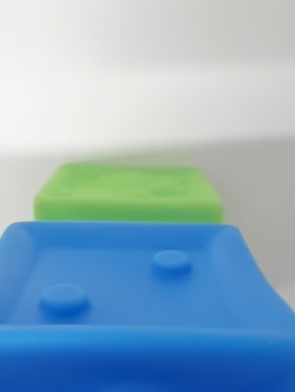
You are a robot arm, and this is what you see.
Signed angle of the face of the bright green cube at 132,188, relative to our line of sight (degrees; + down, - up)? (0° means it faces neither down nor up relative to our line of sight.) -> -77
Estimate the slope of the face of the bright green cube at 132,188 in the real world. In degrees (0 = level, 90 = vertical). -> 89°
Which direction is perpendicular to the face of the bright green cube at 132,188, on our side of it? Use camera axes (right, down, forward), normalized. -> [0.02, -0.97, -0.25]
